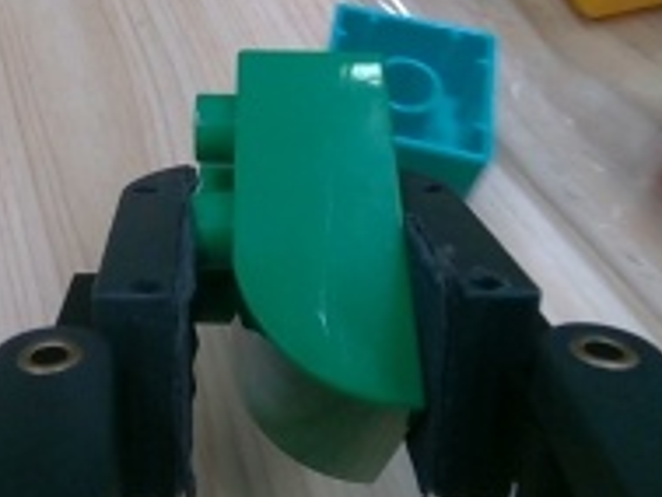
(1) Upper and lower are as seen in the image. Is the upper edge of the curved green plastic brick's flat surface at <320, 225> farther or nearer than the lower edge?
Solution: Farther.
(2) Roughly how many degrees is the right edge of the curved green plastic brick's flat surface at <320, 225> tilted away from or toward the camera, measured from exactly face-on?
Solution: 10 degrees away from the camera.
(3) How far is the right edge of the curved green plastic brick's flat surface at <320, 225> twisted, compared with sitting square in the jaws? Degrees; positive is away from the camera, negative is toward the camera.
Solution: 2
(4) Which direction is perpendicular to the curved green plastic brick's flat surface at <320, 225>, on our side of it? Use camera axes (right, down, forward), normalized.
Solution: (0.18, -0.40, -0.90)
